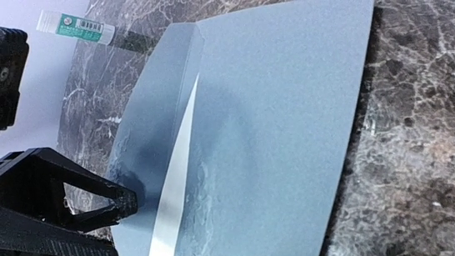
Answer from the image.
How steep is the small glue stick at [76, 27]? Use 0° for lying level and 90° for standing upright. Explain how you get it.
Ends: right [113, 36]; left [39, 20]
Axis, left to right (right, down, forward): (0.72, 0.15, 0.68)
Up: (-0.72, -0.16, -0.68)
Result: 89 degrees
